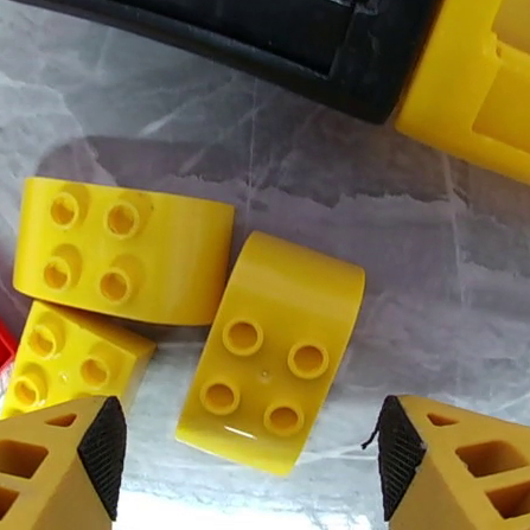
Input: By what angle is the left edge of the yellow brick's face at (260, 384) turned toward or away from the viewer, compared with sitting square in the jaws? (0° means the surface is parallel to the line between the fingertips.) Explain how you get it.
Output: Normal (right, down, forward): [-0.05, 0.03, -1.00]
Line between the fingertips: [1.00, -0.01, 0.03]
Result: 5° away.
